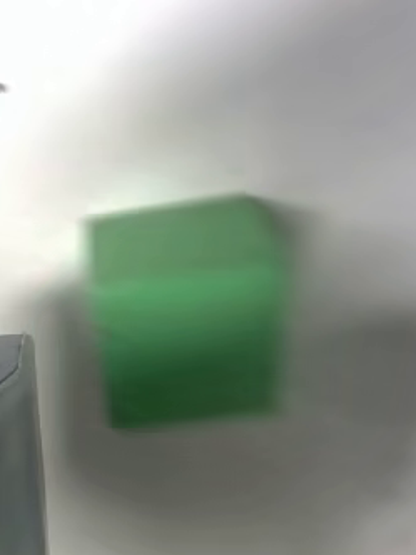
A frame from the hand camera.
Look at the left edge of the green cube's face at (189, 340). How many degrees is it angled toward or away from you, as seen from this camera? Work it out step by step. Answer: Normal (right, down, forward): x=0.20, y=0.31, z=-0.93
Result: 11 degrees toward
